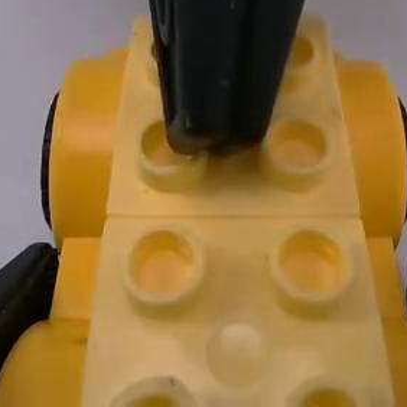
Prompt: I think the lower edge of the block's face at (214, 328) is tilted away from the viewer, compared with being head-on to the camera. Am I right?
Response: no

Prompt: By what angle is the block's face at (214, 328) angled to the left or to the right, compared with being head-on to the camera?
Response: 0°

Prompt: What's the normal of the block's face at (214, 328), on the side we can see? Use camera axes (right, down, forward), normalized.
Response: x=-0.02, y=-0.44, z=-0.90

